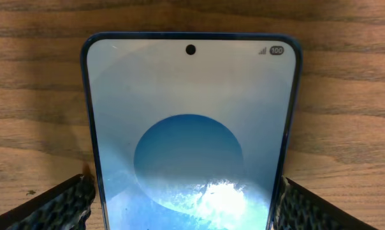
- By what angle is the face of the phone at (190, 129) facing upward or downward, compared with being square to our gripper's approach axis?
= 8° upward
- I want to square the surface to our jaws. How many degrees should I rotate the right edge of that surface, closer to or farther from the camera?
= 0°
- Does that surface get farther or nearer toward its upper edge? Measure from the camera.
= Nearer
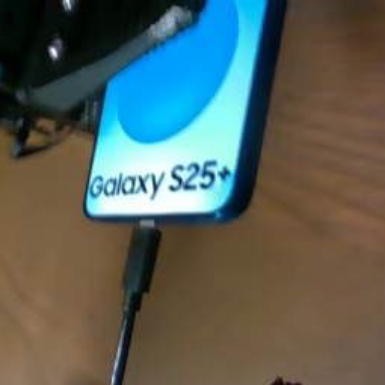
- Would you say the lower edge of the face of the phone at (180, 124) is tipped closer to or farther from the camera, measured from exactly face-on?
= Closer to the camera
